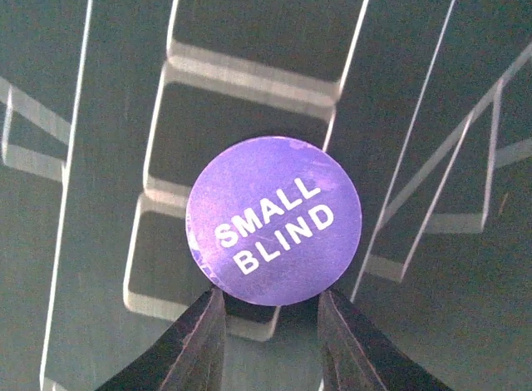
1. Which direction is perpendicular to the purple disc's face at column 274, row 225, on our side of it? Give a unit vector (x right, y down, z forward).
x=0.00, y=0.17, z=-0.98
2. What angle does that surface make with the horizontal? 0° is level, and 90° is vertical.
3°.
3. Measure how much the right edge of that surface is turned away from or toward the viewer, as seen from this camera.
2° away.
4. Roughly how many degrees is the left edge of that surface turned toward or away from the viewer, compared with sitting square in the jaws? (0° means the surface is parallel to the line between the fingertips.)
1° toward.
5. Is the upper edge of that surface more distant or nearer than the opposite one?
Nearer.
